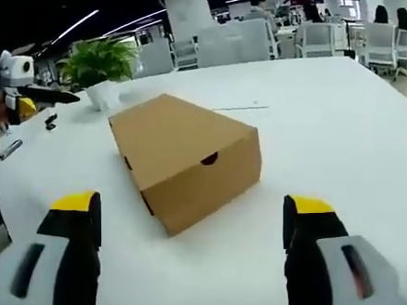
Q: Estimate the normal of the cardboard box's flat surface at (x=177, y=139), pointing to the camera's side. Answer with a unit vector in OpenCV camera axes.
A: x=-0.19, y=-0.81, z=-0.56
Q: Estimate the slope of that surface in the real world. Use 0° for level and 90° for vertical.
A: 1 deg
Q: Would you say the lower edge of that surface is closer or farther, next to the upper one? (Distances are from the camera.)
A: closer
